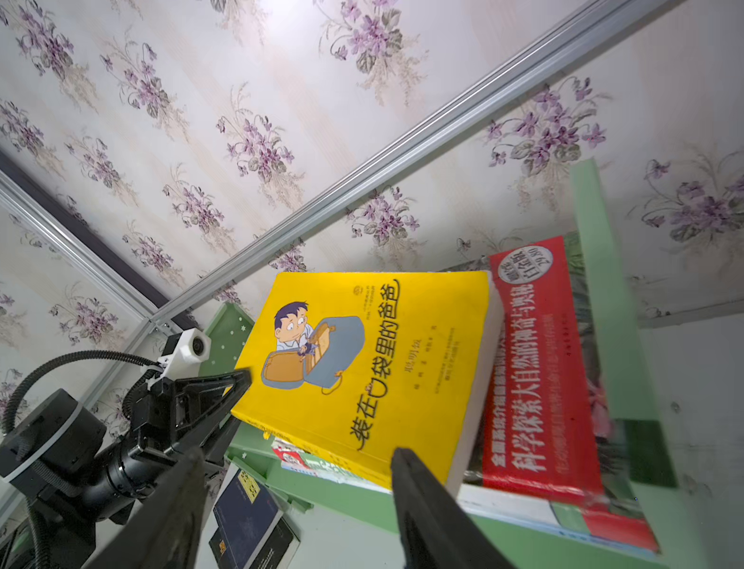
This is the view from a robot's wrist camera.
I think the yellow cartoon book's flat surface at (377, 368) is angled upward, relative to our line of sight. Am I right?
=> yes
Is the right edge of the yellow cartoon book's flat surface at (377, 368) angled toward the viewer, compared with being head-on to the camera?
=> yes
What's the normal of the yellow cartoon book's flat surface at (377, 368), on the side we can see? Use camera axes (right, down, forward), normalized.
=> (-0.43, -0.61, -0.66)
